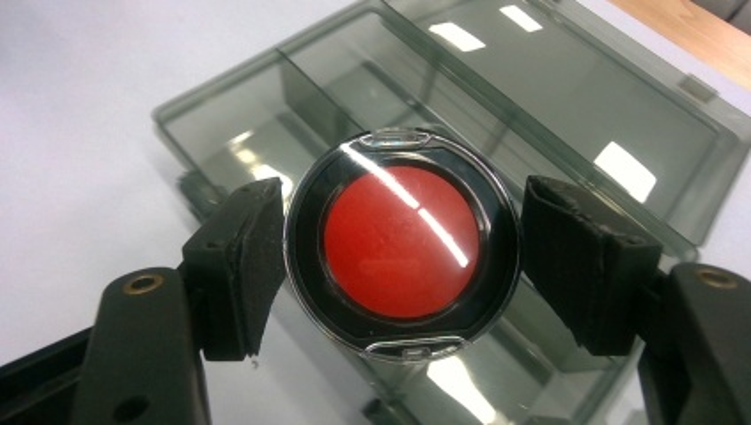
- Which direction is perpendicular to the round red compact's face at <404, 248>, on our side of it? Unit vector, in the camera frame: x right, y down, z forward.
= x=0.00, y=-0.17, z=-0.98
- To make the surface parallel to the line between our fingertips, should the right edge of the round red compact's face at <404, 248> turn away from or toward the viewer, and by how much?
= 0°
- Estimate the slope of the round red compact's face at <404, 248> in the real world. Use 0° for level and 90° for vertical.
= 16°
